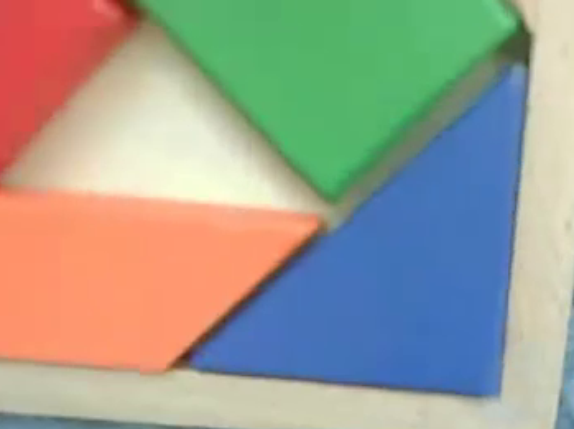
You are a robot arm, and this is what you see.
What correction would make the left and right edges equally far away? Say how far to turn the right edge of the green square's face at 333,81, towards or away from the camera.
Turn it 14 degrees away from the camera
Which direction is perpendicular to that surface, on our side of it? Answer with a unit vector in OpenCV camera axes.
x=-0.29, y=0.21, z=-0.93
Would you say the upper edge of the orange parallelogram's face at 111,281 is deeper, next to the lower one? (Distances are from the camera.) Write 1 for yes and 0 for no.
0
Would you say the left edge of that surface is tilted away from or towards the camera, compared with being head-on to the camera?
Away from the camera
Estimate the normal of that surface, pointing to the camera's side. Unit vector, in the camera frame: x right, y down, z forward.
x=-0.33, y=0.16, z=-0.93
